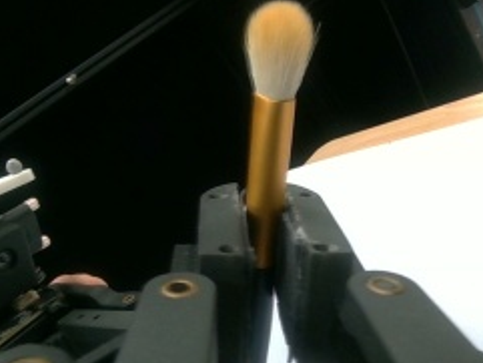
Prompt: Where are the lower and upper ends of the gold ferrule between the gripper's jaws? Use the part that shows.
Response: (261, 268) and (274, 96)

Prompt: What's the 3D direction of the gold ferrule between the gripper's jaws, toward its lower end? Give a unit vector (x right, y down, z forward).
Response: (-0.05, 0.98, 0.20)

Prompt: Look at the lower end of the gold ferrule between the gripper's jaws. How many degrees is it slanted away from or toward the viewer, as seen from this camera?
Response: 12° away

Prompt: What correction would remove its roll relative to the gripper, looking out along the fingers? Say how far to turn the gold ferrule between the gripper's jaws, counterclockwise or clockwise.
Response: Turn it 2° CCW

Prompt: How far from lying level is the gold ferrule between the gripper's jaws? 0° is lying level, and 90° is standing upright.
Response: 51°

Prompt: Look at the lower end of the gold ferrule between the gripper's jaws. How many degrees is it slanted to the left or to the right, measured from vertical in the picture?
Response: 4° left

